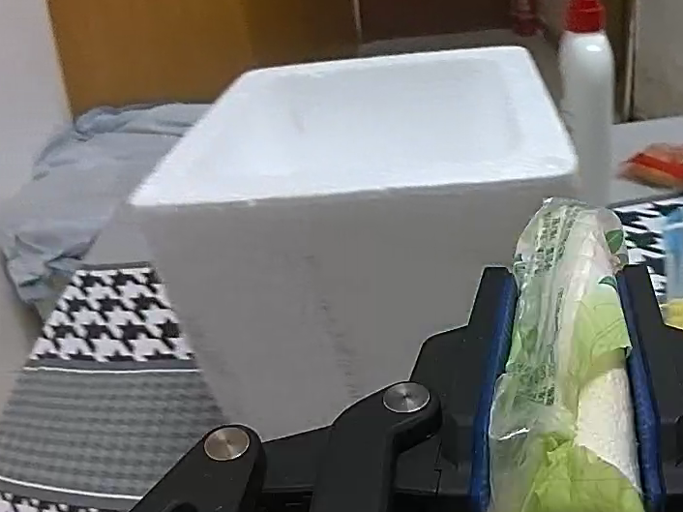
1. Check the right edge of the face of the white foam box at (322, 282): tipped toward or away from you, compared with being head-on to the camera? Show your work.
Normal (right, down, forward): x=-0.14, y=0.57, z=-0.81
Result: toward me
